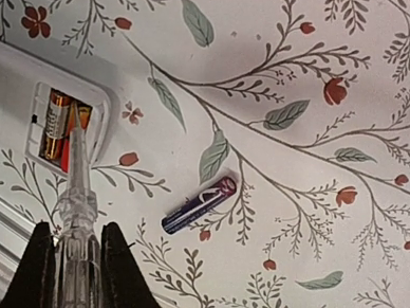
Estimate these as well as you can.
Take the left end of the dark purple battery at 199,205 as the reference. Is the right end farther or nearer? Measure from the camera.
nearer
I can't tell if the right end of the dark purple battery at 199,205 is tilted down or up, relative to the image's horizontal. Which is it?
up
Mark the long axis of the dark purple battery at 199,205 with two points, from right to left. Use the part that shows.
235,181 and 163,228
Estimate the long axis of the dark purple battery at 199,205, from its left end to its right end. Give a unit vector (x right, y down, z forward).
(0.76, -0.57, -0.31)
